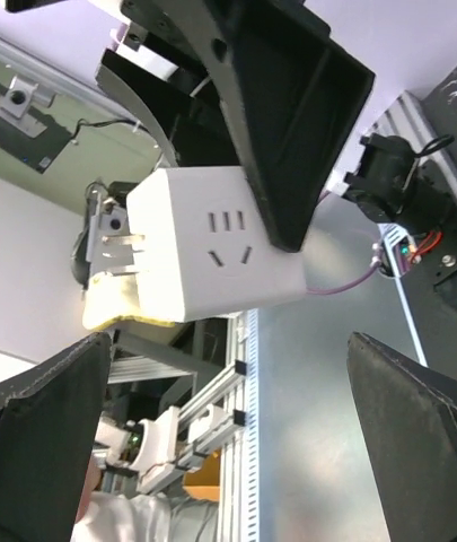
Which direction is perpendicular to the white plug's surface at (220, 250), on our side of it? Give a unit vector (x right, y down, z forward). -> (0.42, -0.04, -0.91)
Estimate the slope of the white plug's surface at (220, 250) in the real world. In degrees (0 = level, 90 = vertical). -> 88 degrees.
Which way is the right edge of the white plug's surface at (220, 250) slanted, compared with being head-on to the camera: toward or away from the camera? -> Away from the camera.
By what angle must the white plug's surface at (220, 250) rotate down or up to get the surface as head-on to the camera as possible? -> Turn it 5 degrees down.
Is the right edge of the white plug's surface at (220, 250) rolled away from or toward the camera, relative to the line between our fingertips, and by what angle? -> 26 degrees away from the camera.
